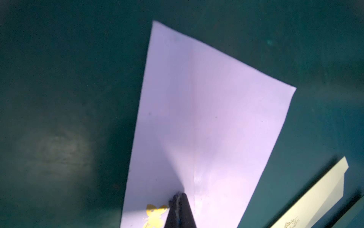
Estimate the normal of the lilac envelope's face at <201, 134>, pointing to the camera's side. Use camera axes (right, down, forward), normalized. x=0.33, y=0.29, z=-0.90
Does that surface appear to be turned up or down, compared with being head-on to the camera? Down.
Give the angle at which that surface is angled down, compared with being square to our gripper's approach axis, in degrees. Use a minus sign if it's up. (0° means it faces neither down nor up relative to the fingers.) -6
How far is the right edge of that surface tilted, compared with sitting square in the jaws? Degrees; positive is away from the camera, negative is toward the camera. 18
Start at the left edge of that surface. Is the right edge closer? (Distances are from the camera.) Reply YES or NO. NO
